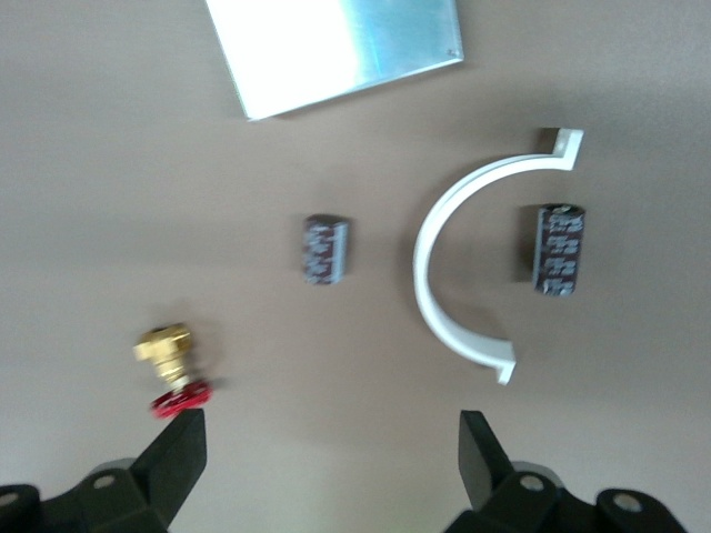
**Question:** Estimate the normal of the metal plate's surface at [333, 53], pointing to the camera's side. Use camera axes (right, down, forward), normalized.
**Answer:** (-0.06, 0.43, -0.90)

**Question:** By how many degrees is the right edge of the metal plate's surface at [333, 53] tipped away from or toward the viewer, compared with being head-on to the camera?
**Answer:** 6 deg toward the viewer

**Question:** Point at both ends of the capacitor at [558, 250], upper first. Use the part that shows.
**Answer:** [561, 204] and [554, 296]

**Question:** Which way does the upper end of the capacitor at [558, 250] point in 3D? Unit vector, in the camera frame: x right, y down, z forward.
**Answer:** (-0.11, -0.93, -0.36)

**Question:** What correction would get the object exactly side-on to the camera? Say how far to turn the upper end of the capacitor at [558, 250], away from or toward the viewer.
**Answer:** Turn it 20 deg away from the viewer

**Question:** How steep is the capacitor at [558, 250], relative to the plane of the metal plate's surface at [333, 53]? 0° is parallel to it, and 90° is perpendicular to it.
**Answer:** 4 deg

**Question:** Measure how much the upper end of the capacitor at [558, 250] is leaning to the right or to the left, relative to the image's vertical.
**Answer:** 4 deg to the right

